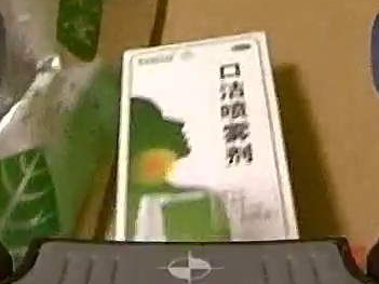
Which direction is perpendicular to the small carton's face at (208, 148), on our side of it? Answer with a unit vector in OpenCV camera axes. x=-0.16, y=-0.64, z=-0.75
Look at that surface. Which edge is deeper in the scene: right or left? Left.
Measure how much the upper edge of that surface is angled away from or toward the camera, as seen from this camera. 40° away.
